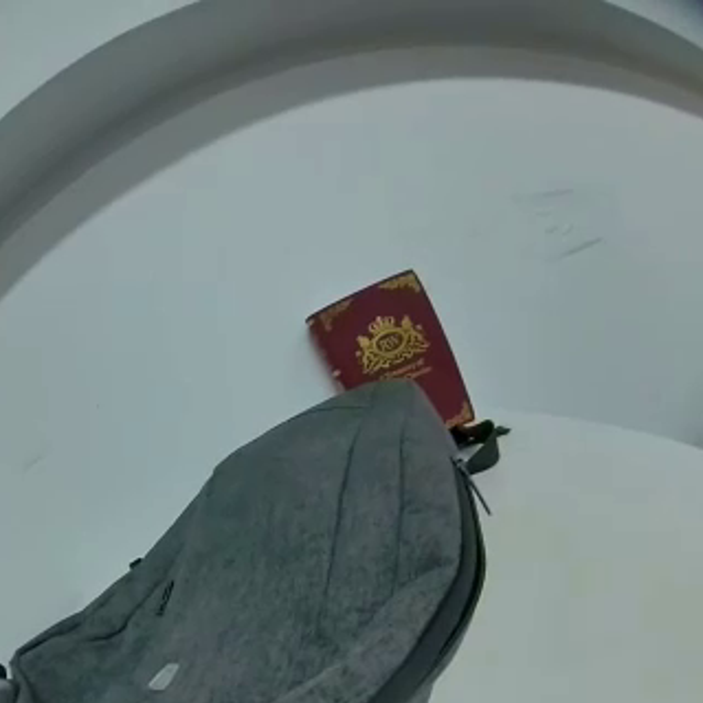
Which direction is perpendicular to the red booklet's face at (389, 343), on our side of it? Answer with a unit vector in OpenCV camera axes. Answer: x=0.08, y=-0.09, z=-0.99
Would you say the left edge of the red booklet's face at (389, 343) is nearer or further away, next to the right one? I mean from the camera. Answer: nearer
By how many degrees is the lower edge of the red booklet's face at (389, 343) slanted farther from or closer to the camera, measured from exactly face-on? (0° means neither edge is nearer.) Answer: 6° closer
